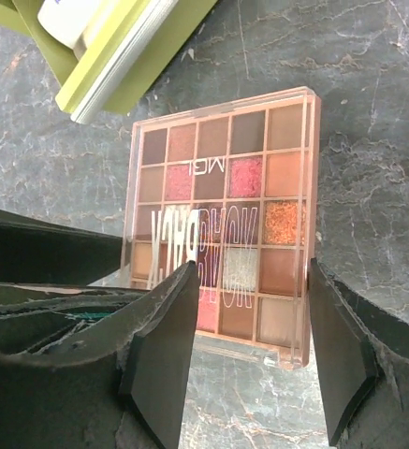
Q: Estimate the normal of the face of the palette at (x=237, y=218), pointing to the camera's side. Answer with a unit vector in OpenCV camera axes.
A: (-0.65, -0.09, -0.75)
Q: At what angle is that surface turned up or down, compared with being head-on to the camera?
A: up by 7°
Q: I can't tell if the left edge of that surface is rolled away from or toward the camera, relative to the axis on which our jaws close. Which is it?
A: away
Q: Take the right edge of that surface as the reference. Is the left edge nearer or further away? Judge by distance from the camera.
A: further away
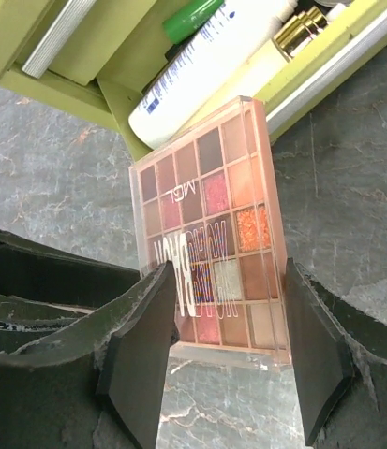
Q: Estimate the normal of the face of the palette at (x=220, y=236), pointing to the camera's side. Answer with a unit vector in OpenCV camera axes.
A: (-0.77, -0.02, -0.64)
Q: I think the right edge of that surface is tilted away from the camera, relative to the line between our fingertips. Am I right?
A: no
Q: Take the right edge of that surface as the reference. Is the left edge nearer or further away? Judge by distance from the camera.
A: further away
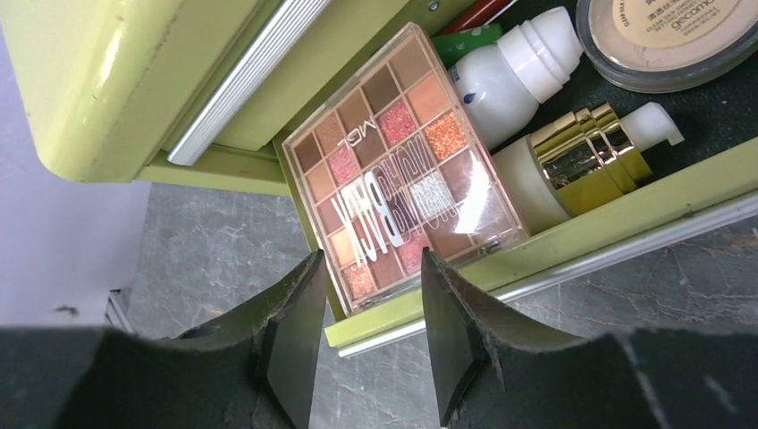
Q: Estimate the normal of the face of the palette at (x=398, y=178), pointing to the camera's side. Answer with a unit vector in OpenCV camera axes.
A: (-0.59, 0.03, -0.81)
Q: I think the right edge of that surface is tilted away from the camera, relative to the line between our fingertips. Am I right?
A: no
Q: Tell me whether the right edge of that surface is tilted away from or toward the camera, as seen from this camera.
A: toward
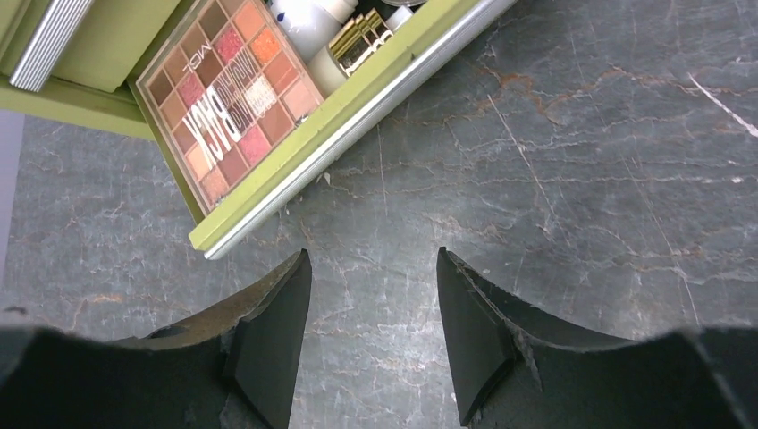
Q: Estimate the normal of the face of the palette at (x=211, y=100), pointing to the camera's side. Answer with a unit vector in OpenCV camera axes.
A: (-0.41, 0.04, -0.91)
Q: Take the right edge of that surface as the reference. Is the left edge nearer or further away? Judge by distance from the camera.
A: further away
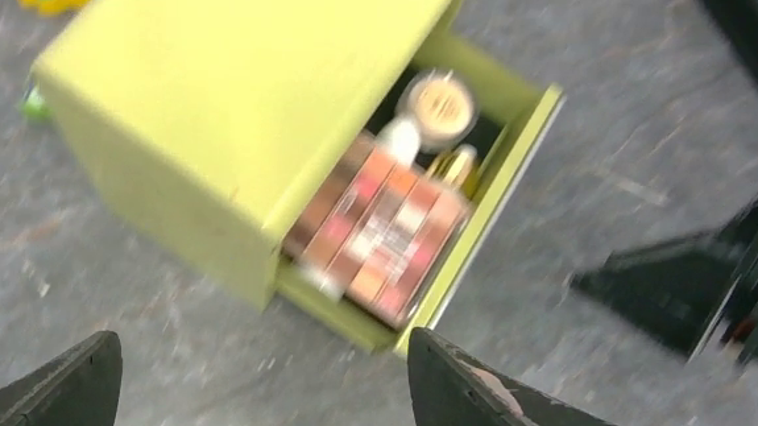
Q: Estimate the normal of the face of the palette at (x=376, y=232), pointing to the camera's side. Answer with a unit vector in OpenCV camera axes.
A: (0.31, -0.34, -0.89)
